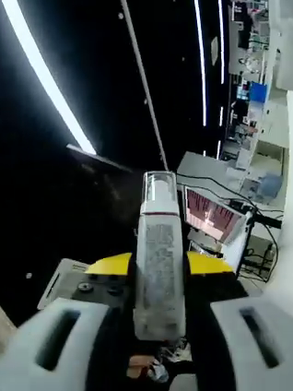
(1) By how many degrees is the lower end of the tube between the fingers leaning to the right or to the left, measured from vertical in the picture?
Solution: 0 degrees
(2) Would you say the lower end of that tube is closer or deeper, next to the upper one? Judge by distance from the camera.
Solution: closer
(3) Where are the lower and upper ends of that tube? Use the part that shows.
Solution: [160, 344] and [161, 171]
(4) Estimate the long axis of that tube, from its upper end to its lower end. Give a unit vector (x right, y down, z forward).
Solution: [-0.06, 0.77, -0.64]
